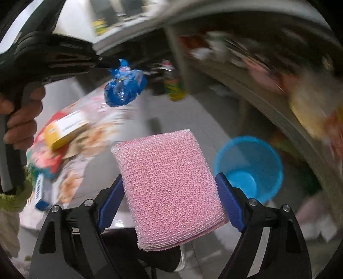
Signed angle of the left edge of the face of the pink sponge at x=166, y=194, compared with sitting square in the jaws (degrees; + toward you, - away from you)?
7
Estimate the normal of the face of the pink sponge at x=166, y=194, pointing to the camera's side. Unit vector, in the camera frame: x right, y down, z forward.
(0.13, -0.52, -0.84)
